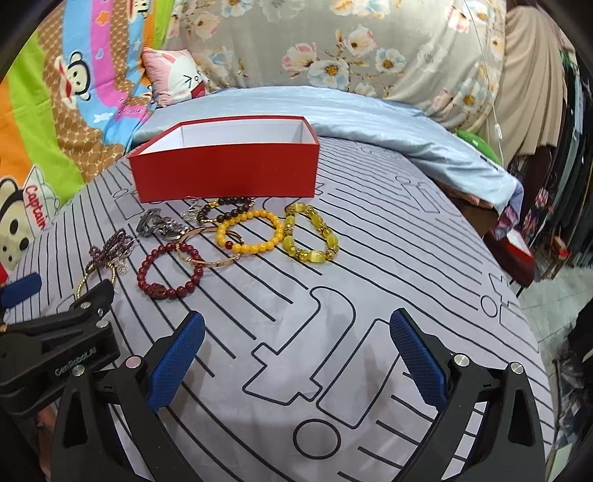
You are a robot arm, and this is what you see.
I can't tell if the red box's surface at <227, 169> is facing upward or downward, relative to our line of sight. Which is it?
downward
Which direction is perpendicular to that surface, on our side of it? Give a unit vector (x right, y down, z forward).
[0.06, 0.67, -0.74]
